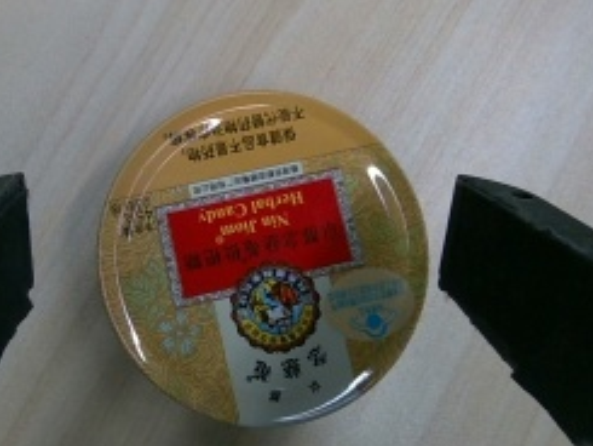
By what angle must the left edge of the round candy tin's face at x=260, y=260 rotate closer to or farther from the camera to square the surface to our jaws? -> Turn it 1° farther from the camera
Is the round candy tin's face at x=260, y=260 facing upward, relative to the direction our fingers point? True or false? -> True
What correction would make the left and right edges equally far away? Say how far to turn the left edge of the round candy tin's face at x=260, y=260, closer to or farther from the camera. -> Turn it 8° farther from the camera
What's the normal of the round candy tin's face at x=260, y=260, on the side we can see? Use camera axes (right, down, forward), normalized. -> x=0.21, y=-0.05, z=-0.98
